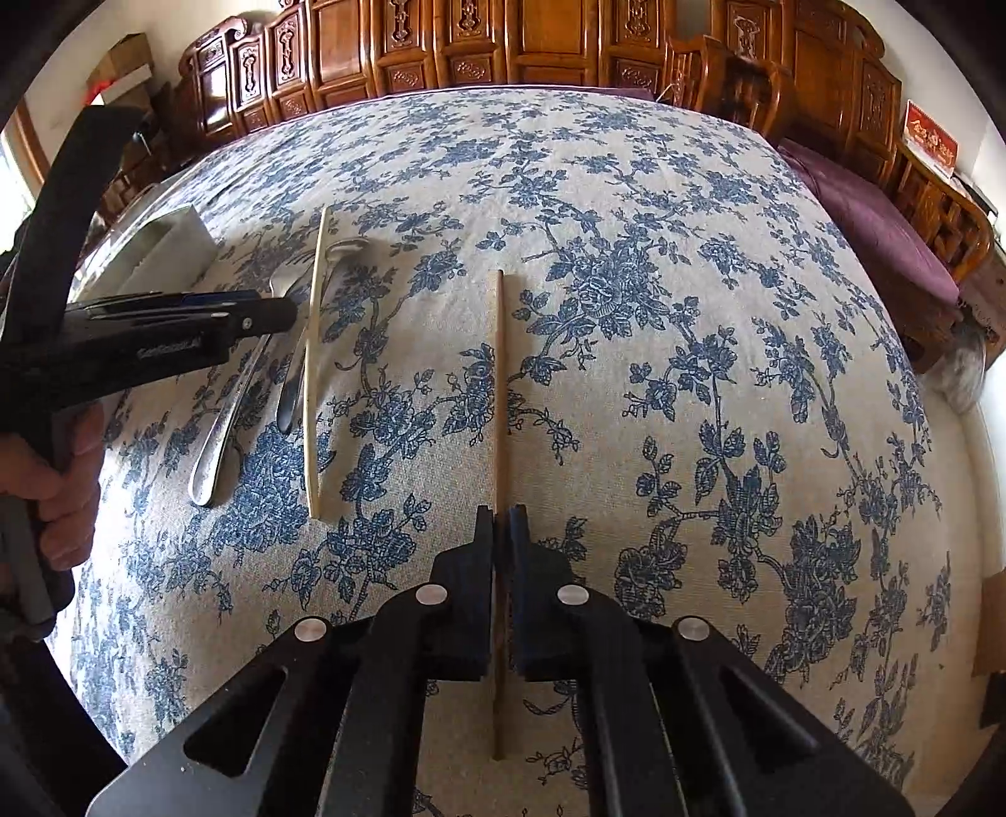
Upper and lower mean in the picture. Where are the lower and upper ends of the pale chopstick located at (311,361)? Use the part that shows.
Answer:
(314,519) and (328,205)
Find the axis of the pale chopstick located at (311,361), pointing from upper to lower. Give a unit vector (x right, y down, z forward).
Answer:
x=0.26, y=0.83, z=-0.49
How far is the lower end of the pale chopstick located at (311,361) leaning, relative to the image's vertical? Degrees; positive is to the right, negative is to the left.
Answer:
-3
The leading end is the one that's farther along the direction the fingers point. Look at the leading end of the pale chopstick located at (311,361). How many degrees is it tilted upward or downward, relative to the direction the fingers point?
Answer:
Upward by 47°
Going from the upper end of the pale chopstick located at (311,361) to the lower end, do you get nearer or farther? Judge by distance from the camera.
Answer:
Nearer
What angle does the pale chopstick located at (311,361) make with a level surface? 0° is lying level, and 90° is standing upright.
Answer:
1°
